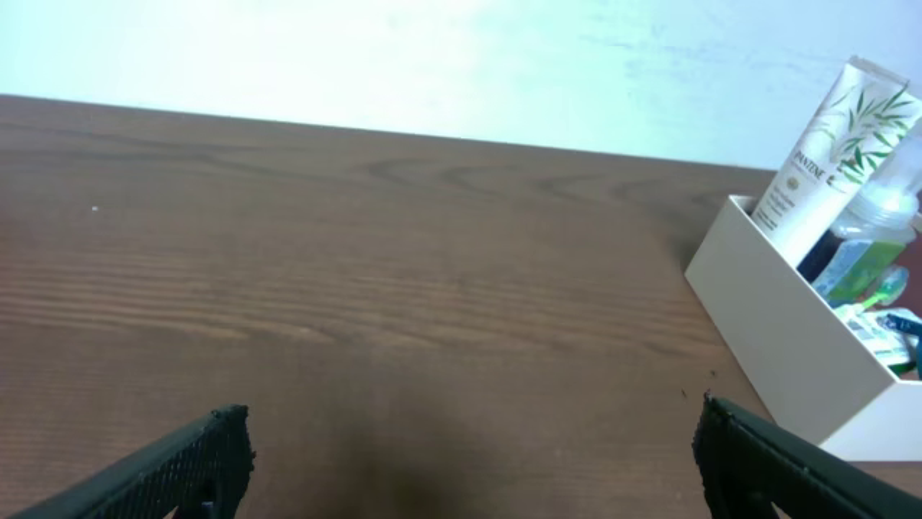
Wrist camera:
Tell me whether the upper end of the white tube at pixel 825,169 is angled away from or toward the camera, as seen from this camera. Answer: Toward.
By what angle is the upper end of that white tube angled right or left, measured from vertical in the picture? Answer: 36 degrees right.
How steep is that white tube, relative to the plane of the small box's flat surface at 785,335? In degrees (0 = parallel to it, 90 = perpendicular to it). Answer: 9 degrees.
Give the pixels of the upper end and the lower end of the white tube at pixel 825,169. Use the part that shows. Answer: 899,67 and 765,253
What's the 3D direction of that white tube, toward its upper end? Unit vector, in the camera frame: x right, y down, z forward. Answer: (0.22, -0.80, -0.56)
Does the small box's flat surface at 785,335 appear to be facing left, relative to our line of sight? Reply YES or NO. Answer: YES
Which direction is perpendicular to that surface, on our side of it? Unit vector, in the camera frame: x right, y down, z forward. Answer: (-1.00, -0.02, -0.09)
